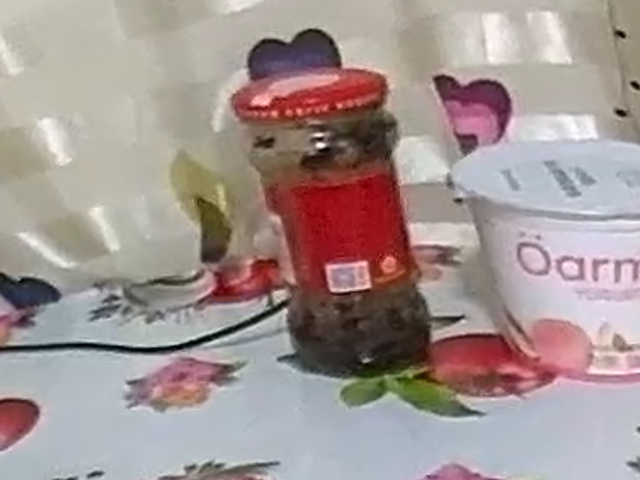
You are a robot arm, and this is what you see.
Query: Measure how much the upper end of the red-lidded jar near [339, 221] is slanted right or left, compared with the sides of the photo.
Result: Left by 10°.
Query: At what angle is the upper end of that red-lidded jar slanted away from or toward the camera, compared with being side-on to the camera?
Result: Toward the camera by 19°.
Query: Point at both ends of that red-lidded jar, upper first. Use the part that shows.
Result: [310, 71] and [363, 373]
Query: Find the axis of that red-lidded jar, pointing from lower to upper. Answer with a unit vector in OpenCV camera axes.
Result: x=-0.13, y=-0.93, z=-0.34
